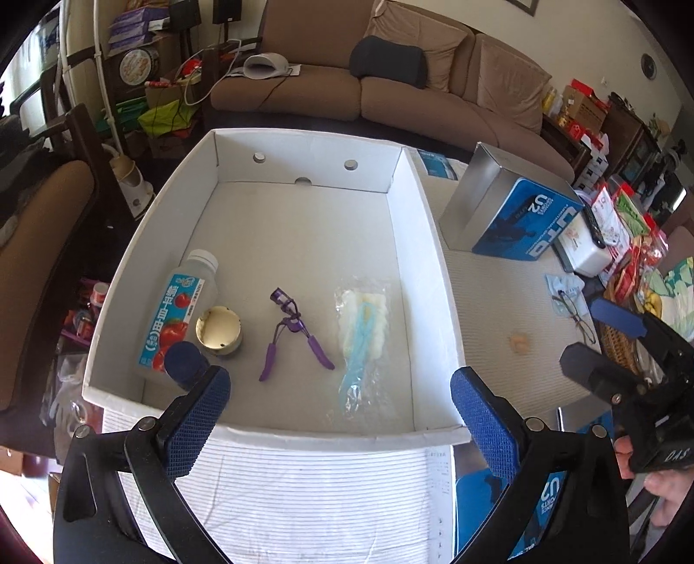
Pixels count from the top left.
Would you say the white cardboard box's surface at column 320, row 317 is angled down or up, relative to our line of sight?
up
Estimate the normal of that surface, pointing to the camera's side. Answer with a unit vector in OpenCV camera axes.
x=0.17, y=-0.53, z=-0.83
